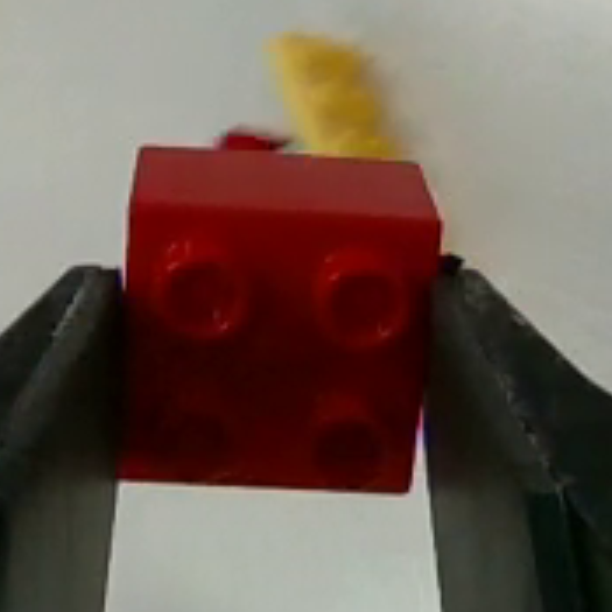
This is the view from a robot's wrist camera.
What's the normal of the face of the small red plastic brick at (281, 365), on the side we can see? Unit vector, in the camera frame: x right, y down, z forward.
(0.06, 0.36, -0.93)
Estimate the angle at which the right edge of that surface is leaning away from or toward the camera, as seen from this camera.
away by 2°
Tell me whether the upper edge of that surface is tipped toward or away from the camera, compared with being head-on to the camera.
toward
